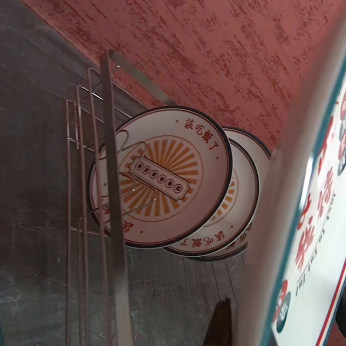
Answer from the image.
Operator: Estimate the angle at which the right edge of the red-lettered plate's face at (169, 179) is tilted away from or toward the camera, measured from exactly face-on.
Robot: toward by 20°
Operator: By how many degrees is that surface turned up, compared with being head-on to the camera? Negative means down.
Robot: 27
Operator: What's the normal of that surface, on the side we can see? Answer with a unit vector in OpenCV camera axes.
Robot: [-0.30, -0.45, -0.84]
